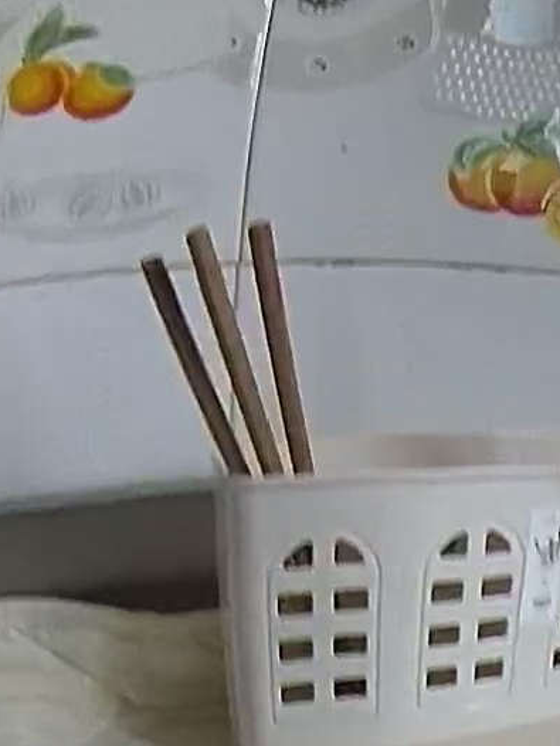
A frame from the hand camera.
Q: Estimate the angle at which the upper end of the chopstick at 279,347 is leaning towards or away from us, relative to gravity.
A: Towards us by 8°
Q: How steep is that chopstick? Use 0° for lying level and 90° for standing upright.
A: 75°
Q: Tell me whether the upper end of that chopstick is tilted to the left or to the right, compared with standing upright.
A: To the left
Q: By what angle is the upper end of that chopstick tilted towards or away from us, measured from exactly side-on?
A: Towards us by 13°
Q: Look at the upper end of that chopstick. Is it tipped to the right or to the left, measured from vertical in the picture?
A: To the left
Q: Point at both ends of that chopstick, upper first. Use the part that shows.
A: 258,221 and 305,474
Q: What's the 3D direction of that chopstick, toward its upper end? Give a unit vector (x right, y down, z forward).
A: (-0.22, -0.94, -0.25)
